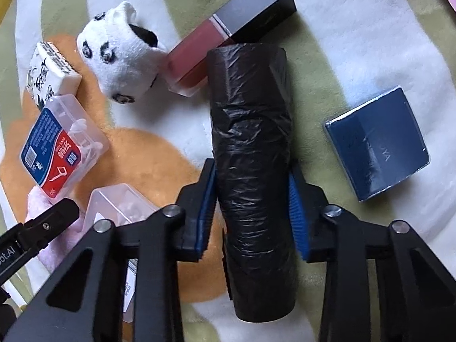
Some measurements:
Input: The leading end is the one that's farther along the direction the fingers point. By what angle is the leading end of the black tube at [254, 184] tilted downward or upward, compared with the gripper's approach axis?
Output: 72 deg upward
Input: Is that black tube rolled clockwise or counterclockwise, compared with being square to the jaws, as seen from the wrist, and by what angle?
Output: 5 deg counterclockwise
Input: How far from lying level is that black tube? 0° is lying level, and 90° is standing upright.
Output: 1 deg
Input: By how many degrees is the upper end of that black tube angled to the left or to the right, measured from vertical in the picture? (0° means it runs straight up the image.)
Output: 4 deg to the left
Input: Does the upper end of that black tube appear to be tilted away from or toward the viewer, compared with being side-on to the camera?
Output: toward the viewer
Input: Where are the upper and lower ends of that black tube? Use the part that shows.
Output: [244, 43] and [264, 321]
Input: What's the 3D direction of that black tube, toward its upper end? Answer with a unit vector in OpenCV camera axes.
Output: (-0.08, -0.98, -0.20)
